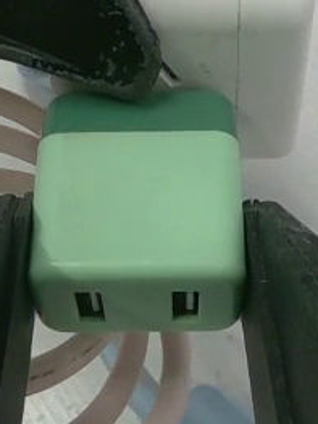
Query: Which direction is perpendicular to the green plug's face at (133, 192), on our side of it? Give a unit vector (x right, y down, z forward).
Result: x=0.00, y=-0.46, z=-0.89
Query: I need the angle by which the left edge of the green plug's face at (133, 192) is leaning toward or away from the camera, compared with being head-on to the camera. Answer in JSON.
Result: {"direction": "away", "degrees": 2}
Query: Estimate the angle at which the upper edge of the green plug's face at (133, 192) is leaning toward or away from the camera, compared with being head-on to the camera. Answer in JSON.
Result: {"direction": "away", "degrees": 29}
